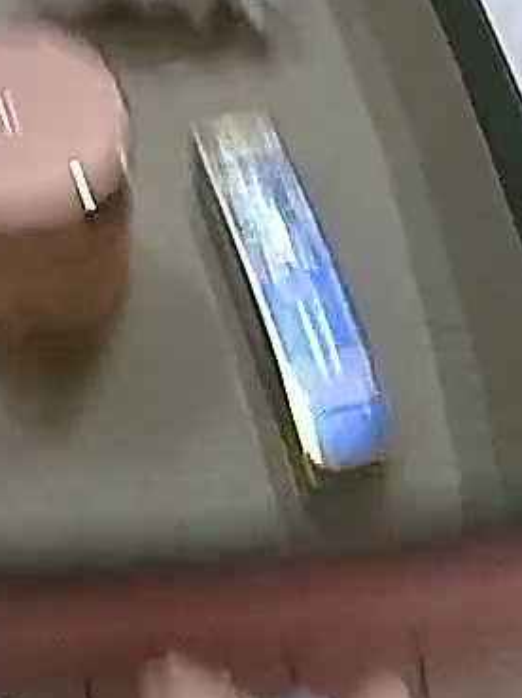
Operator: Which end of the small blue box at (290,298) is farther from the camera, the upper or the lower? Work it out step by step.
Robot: Ends: upper (220,117); lower (351,483)
Axis, lower to upper (right, down, forward): x=-0.29, y=-0.83, z=0.47
Result: The upper end
